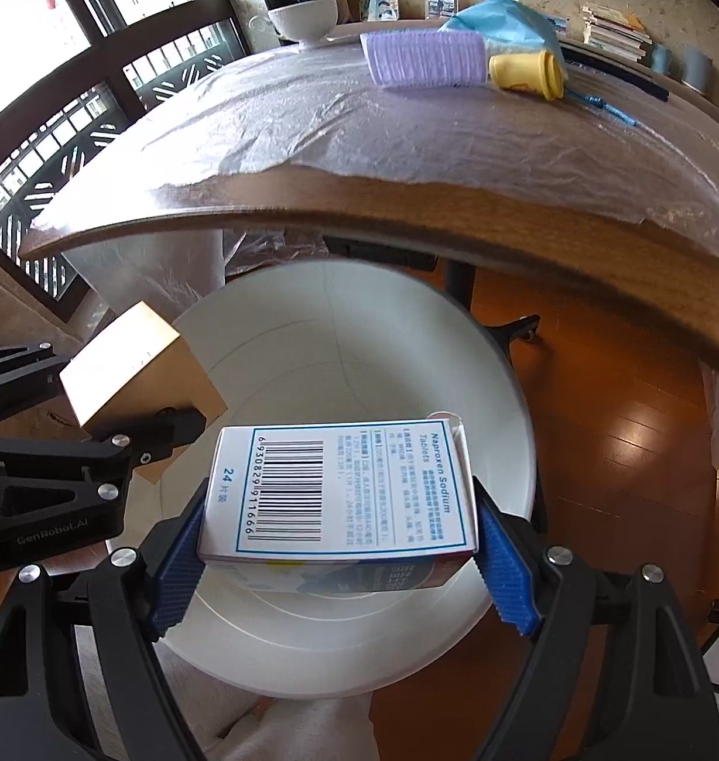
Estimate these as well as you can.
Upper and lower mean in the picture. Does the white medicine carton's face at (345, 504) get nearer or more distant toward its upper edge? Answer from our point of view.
More distant.

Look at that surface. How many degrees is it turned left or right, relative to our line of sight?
Left by 3 degrees.

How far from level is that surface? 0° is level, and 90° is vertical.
19 degrees.

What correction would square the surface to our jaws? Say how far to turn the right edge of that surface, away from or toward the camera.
Turn it away from the camera by 3 degrees.

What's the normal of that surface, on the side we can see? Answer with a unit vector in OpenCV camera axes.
(-0.02, -0.68, -0.74)

